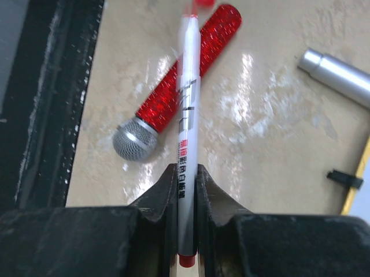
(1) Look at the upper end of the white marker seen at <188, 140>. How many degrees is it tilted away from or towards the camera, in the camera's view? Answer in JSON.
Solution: {"direction": "away", "degrees": 2}
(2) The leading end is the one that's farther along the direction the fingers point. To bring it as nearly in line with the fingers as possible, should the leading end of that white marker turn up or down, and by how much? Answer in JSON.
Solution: {"turn": "down", "degrees": 39}
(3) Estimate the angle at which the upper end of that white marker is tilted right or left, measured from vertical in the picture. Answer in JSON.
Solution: {"direction": "right", "degrees": 2}
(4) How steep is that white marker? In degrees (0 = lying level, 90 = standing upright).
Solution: 7 degrees.
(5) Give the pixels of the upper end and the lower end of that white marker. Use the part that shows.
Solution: <193, 12> and <183, 266>
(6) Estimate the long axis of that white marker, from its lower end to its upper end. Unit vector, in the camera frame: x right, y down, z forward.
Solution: [0.04, -1.00, 0.03]
